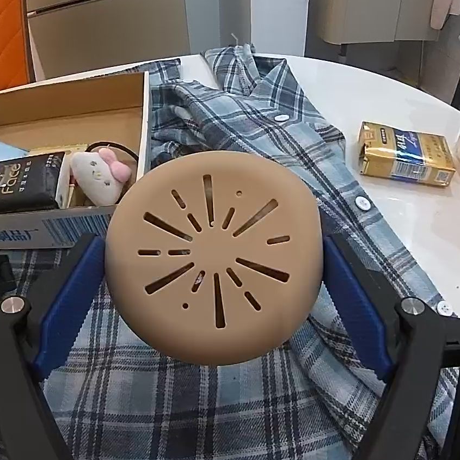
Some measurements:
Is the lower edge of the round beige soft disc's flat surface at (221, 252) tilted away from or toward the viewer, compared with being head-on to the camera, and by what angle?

14° toward.

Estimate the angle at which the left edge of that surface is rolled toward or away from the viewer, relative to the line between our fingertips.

4° away.

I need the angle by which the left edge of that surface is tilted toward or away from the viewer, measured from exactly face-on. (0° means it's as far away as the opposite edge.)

2° away.

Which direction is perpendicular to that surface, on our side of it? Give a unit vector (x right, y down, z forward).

(-0.01, -0.30, -0.95)

